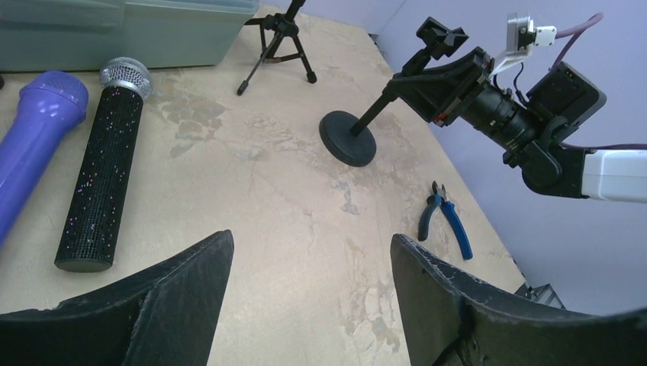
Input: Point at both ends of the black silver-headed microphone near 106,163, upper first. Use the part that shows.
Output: 130,58 and 83,272
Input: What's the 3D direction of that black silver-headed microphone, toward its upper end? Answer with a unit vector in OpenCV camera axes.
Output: [-0.12, -0.88, 0.47]
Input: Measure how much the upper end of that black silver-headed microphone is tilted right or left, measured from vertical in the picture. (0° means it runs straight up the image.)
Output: 12° right
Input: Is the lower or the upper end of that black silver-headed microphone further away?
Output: the upper end
